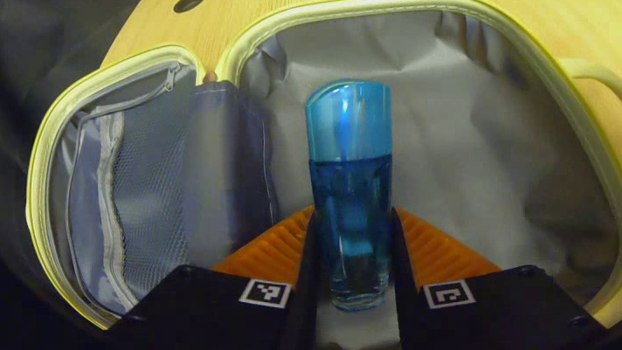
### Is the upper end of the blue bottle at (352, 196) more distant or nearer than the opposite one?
nearer

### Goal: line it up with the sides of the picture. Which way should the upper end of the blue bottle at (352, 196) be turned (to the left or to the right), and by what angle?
turn it 6 deg right

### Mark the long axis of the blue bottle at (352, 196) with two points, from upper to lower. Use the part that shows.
(341, 80) and (366, 310)

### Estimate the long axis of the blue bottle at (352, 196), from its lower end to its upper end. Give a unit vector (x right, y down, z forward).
[-0.09, -0.97, -0.23]

